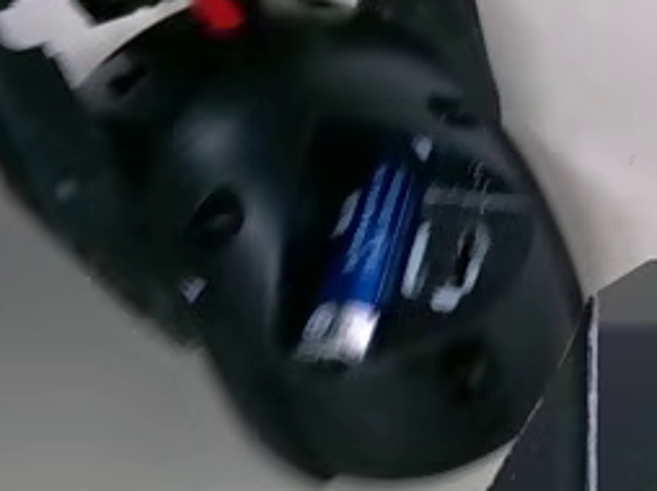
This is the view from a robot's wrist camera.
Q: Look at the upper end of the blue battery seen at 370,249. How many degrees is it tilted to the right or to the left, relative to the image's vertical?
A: right by 20 degrees
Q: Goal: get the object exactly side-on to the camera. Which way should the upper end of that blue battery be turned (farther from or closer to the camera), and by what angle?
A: turn it closer to the camera by 25 degrees
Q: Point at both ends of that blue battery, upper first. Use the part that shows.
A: 412,136 and 327,365
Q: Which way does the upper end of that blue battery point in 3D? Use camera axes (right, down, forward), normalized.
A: [0.33, -0.85, 0.41]
